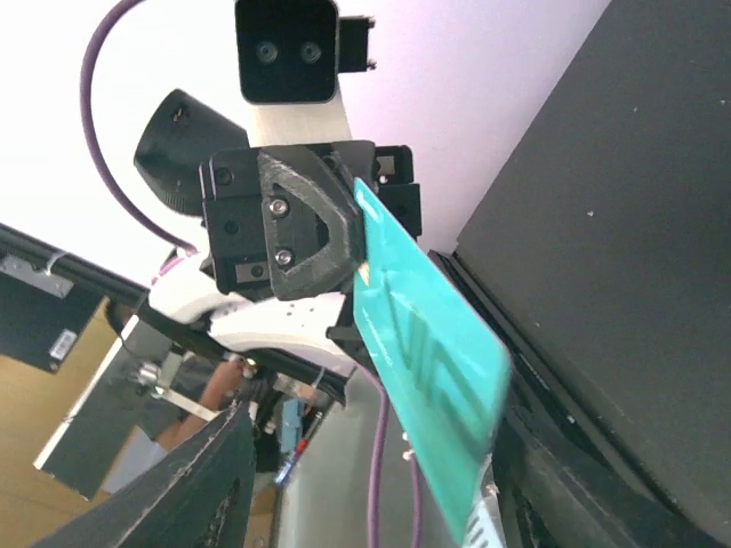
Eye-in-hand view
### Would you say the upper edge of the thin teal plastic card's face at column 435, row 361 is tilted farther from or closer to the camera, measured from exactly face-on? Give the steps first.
Normal (right, down, forward): [-0.94, 0.14, -0.30]
Result: Closer.

